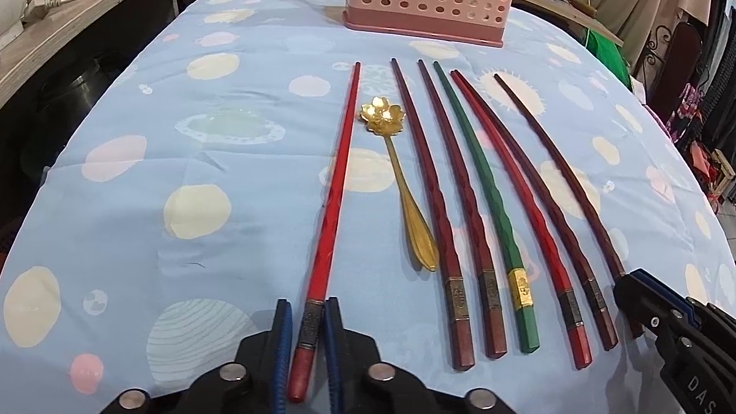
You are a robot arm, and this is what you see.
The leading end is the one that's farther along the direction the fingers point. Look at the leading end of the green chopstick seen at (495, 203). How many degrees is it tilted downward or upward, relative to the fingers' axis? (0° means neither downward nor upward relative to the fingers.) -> upward by 39°
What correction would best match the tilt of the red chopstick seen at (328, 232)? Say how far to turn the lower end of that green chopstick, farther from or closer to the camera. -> turn it closer to the camera by 4°
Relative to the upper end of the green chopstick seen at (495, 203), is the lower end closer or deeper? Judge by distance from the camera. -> closer
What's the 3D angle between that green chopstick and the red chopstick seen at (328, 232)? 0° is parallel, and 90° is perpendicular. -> 7°
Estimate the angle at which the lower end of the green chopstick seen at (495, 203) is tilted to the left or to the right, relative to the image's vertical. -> to the right by 18°
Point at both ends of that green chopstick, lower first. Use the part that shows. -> (531, 352) and (434, 61)
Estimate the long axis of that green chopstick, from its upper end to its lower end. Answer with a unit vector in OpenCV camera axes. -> [0.04, 0.78, -0.62]
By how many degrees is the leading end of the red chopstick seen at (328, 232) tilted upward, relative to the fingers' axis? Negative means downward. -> 39
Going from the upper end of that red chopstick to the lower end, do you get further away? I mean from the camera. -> no
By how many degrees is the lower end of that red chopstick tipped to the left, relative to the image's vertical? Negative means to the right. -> 11
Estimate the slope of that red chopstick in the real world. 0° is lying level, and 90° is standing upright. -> 0°
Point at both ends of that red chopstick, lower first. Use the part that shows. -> (294, 402) and (358, 62)
